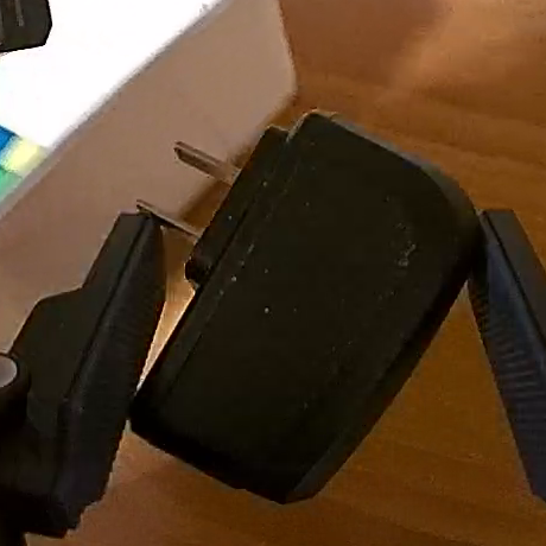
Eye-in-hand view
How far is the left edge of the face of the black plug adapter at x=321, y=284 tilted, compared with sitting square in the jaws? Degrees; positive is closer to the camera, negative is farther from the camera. 0
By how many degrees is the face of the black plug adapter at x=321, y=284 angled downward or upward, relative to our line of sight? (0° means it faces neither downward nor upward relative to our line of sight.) Up by 15 degrees
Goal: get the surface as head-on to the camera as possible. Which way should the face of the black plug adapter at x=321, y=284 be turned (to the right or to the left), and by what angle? 0 degrees
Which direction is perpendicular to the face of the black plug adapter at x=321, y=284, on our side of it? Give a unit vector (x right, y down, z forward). (-0.06, -0.28, -0.96)
